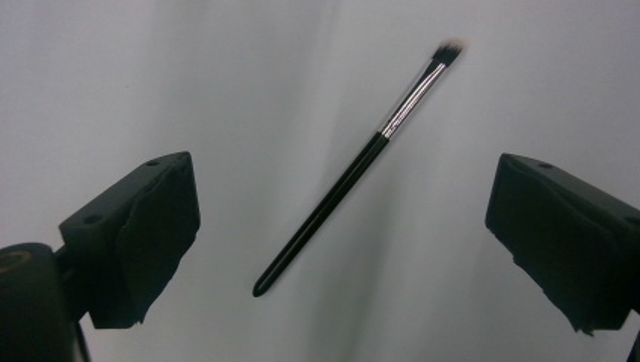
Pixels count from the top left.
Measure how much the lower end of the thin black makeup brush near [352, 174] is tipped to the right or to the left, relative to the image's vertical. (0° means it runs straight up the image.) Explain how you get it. Ends: lower [254, 296]; upper [457, 44]
Result: 39° left
